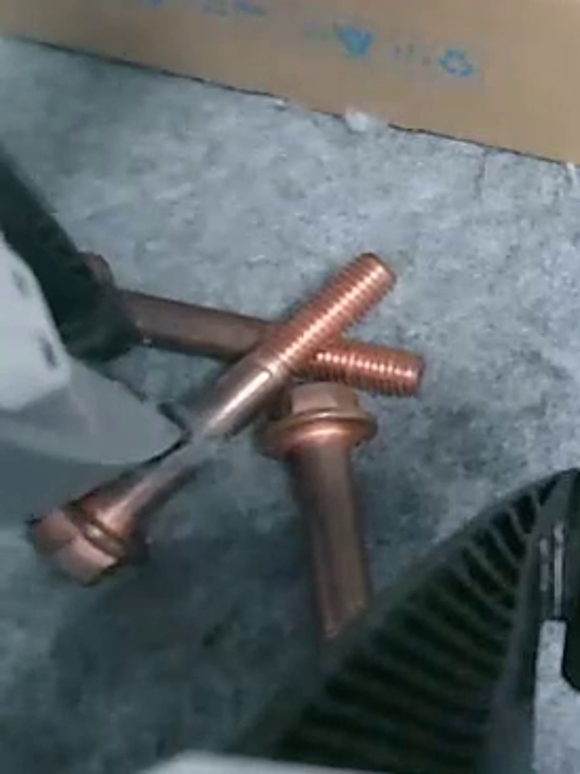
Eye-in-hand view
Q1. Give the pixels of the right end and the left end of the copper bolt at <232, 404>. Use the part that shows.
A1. <380, 260> and <63, 571>

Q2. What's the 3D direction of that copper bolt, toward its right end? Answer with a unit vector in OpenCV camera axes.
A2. x=0.67, y=-0.73, z=0.08

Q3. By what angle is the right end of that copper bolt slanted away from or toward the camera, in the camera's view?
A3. Away from the camera by 2 deg.

